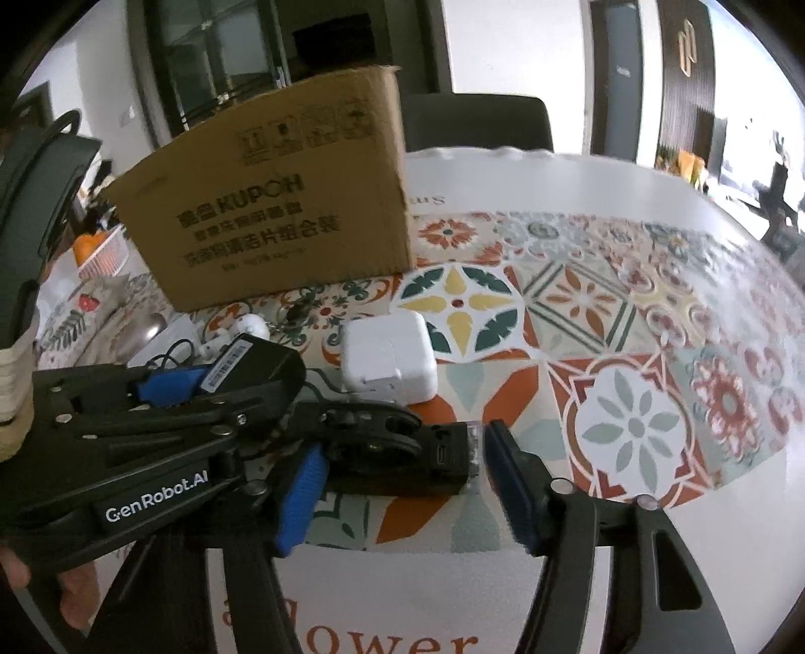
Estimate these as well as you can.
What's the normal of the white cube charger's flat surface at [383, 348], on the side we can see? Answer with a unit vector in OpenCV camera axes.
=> x=-0.07, y=-0.70, z=-0.71
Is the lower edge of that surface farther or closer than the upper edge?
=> Closer.
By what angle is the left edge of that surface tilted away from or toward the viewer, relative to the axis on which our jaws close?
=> 4 degrees away.
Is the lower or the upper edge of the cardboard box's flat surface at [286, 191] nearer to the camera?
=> Upper.
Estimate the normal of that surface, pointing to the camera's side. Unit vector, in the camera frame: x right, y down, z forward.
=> x=0.03, y=0.74, z=-0.67
